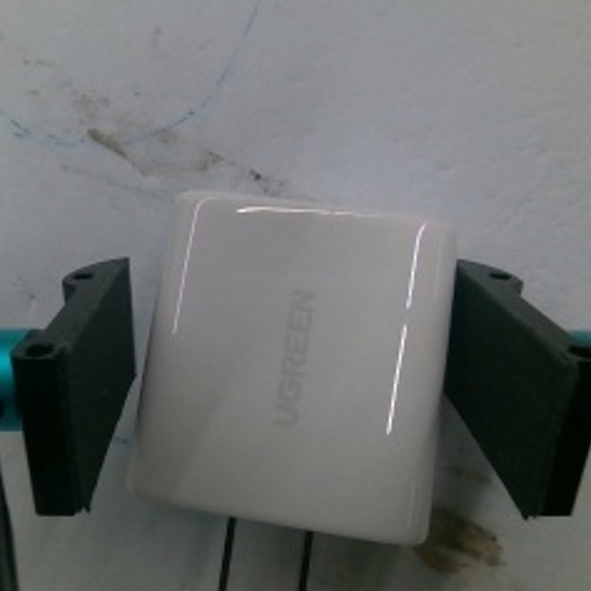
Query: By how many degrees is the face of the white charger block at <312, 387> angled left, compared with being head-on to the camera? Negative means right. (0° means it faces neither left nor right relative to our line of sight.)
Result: -2
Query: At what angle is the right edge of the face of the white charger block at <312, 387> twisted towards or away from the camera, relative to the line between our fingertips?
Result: towards by 6°
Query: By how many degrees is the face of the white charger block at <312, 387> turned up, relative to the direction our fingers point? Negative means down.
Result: 25
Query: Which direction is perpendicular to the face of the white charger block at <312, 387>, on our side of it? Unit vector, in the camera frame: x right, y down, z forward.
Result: x=0.00, y=-0.12, z=-0.99
